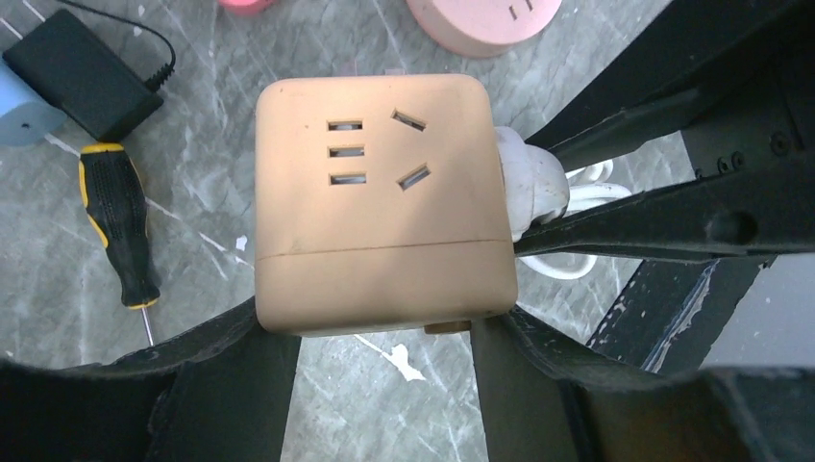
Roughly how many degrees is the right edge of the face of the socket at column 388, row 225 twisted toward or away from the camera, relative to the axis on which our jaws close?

away by 6 degrees

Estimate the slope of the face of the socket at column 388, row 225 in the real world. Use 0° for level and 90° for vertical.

24 degrees

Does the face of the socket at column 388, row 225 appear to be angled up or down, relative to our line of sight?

up

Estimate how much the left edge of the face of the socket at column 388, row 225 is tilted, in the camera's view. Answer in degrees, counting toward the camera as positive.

3

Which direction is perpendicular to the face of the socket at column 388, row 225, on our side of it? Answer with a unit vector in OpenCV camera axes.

x=0.10, y=-0.24, z=-0.97

